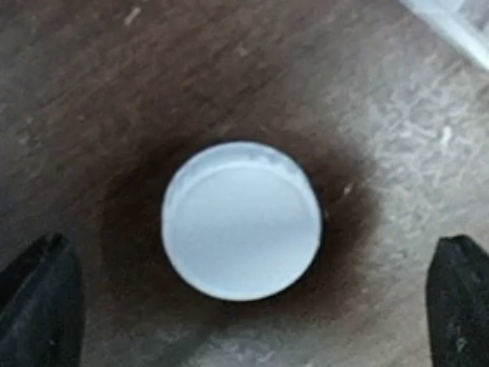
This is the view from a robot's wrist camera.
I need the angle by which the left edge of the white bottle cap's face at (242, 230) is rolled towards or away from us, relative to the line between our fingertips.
towards by 3 deg

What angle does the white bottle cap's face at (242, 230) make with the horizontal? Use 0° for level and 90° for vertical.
7 deg

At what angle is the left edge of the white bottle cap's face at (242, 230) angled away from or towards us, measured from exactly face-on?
towards by 1 deg

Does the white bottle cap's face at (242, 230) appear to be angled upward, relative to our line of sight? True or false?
false

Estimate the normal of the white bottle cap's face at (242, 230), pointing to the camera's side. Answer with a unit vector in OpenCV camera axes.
[0.03, 0.21, -0.98]

